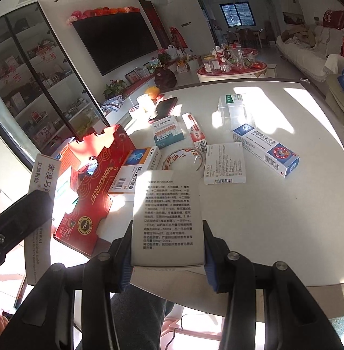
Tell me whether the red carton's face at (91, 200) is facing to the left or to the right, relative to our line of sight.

right

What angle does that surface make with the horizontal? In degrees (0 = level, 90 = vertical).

89°

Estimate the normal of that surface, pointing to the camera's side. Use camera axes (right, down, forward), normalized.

x=0.92, y=-0.06, z=-0.38

